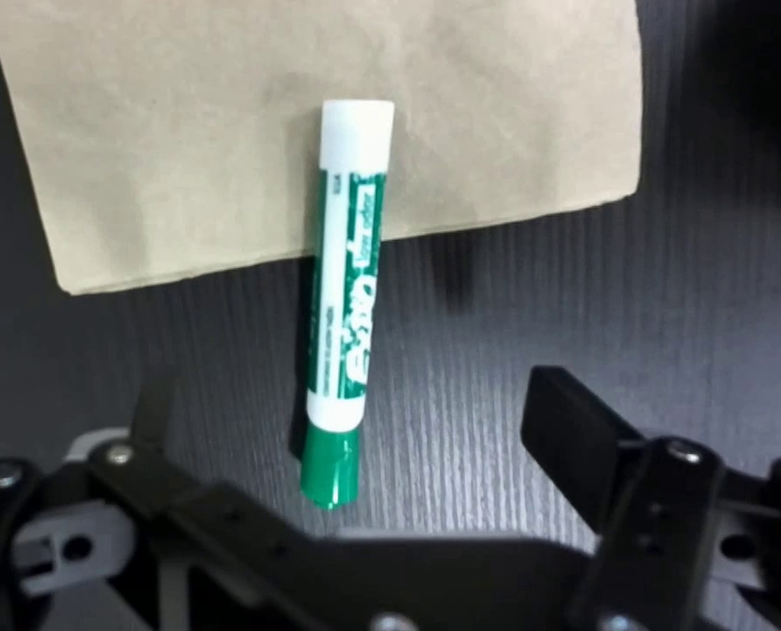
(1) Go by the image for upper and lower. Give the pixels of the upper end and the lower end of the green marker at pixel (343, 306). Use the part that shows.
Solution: (357, 100) and (328, 509)
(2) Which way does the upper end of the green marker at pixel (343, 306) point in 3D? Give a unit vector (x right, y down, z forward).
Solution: [0.09, -0.95, -0.29]
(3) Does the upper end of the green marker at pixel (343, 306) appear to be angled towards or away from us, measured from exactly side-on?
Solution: Towards us.
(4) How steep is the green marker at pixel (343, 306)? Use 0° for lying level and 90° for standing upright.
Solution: 0°.
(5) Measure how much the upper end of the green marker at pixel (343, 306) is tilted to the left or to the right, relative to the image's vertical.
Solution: 4° to the right.
